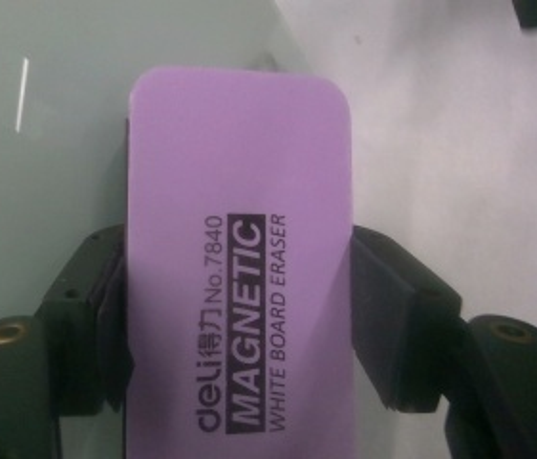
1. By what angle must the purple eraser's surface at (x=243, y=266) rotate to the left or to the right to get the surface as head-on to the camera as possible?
Turn it 13° left.
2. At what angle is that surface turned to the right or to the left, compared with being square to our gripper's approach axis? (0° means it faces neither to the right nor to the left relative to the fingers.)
7° right.
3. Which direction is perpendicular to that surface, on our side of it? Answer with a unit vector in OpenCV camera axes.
[0.29, -0.12, -0.95]
